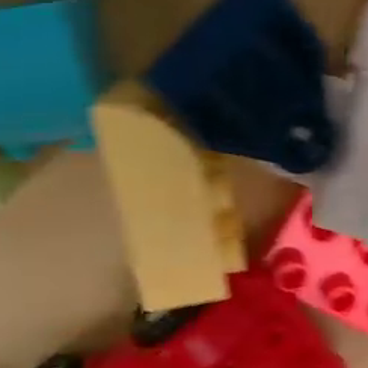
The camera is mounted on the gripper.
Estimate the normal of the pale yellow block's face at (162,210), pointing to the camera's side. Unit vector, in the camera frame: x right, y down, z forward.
(-0.10, 0.35, -0.93)

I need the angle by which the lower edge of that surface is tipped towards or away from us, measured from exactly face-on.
away by 23 degrees

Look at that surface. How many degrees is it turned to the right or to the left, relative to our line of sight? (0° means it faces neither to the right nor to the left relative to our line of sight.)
left by 8 degrees

